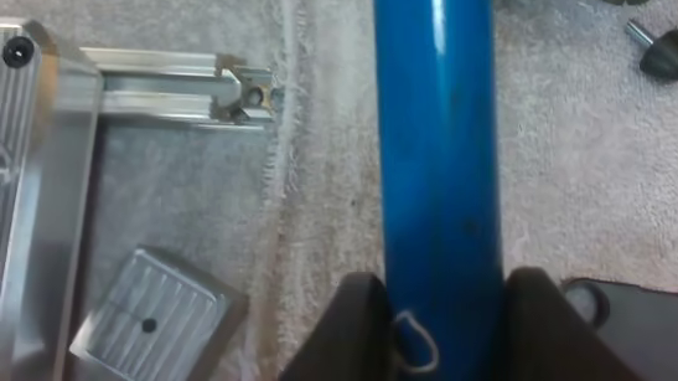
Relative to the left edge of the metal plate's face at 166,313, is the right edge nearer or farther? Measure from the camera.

nearer

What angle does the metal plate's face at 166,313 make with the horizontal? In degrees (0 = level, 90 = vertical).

1°

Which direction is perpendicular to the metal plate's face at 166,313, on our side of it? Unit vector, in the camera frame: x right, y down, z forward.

(-0.15, -0.09, -0.98)

